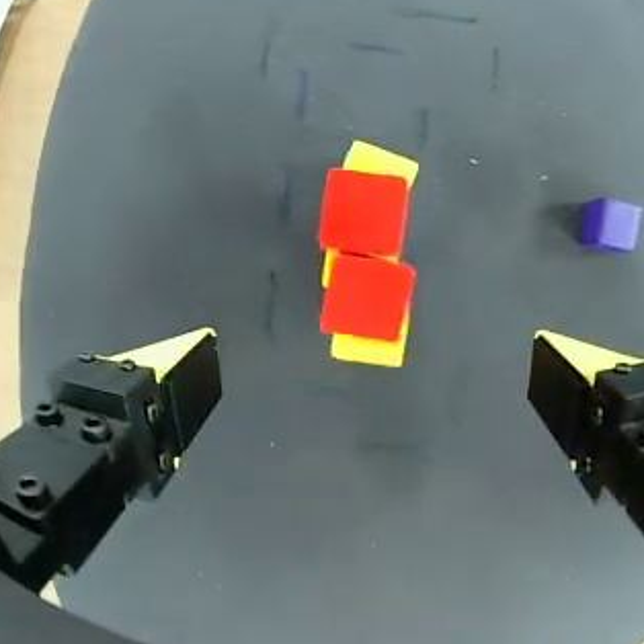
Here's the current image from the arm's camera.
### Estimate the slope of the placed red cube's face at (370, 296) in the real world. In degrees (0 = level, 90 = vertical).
5 deg

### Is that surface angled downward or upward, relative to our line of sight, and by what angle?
downward by 10 deg

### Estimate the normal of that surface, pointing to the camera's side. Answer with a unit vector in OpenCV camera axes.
(-0.05, 0.24, -0.97)

